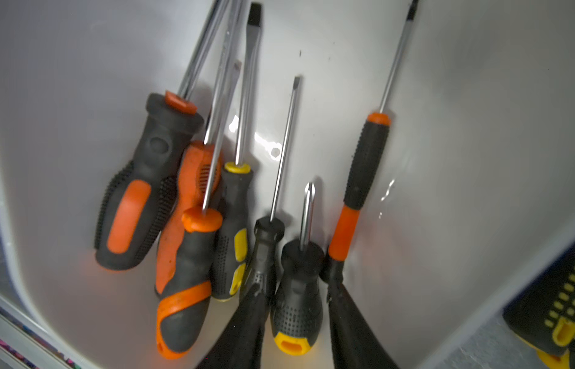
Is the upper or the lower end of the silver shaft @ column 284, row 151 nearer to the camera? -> the upper end
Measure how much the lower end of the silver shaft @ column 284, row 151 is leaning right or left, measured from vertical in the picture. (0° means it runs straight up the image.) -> 11 degrees left
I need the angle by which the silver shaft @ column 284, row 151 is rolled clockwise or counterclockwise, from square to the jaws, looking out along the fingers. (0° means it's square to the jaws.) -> 12 degrees clockwise
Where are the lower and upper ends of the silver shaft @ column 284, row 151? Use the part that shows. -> column 271, row 222 and column 298, row 75
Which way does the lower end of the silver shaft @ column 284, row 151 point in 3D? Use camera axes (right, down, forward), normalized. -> x=-0.20, y=0.92, z=0.33
